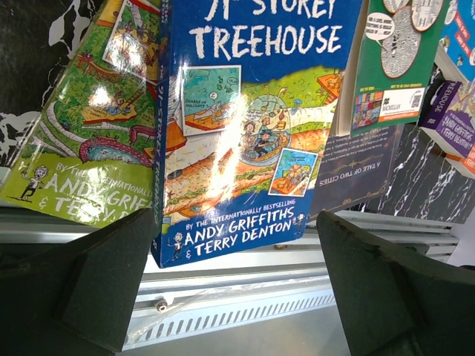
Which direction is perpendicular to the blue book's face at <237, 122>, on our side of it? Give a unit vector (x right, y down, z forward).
(0.48, 0.39, -0.79)
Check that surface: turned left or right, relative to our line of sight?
Right
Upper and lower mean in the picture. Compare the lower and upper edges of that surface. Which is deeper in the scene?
Lower
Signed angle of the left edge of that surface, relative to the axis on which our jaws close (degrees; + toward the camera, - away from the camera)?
29
